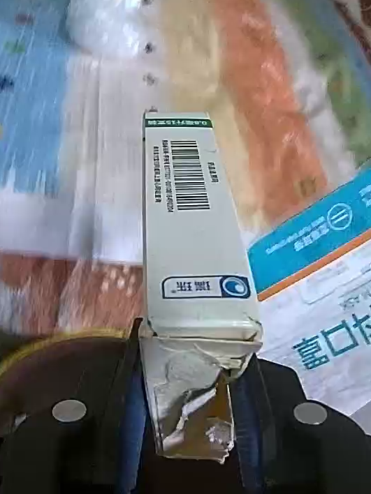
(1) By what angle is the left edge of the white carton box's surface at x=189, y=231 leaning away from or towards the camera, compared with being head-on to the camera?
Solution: 4° towards the camera
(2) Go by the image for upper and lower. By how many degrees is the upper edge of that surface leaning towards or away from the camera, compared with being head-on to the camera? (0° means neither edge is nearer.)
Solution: 49° away from the camera
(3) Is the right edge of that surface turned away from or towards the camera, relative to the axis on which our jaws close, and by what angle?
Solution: 2° away from the camera
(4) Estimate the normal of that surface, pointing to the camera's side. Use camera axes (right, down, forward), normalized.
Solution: (0.04, -0.73, -0.68)
